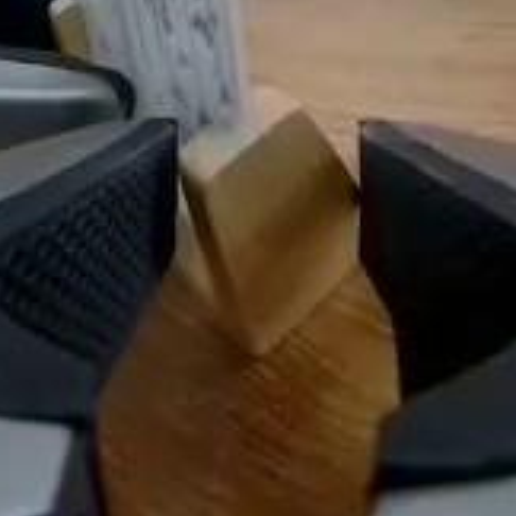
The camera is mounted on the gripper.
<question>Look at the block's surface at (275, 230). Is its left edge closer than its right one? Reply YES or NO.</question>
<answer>YES</answer>
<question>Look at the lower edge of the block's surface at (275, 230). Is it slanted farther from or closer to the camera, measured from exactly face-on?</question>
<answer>farther from the camera</answer>
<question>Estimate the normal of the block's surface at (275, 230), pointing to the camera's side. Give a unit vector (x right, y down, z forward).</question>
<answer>[0.48, 0.57, -0.66]</answer>
